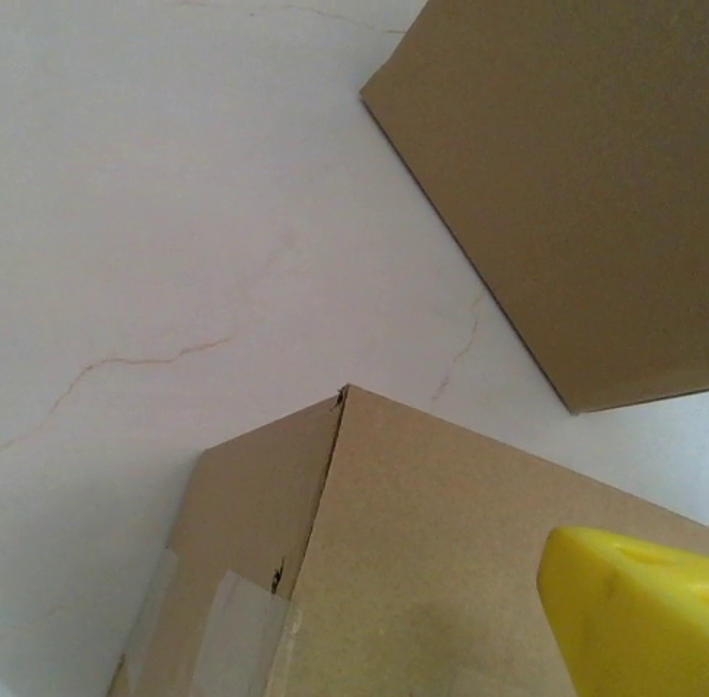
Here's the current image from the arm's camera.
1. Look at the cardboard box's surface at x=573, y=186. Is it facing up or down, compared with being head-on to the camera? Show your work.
Normal (right, down, forward): x=-0.73, y=0.46, z=-0.51
Result: Down
